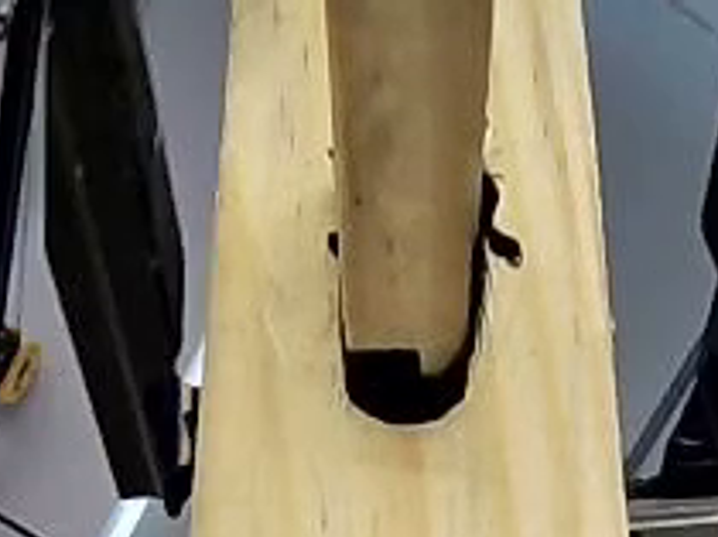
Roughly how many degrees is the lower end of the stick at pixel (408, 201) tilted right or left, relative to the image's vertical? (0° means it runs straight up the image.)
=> 0 degrees
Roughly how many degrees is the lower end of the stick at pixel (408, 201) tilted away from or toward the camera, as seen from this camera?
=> 28 degrees away
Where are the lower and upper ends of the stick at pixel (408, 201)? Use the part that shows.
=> (407, 374) and (409, 0)
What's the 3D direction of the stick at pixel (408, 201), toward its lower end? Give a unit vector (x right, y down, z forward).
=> [0.02, 0.86, 0.51]
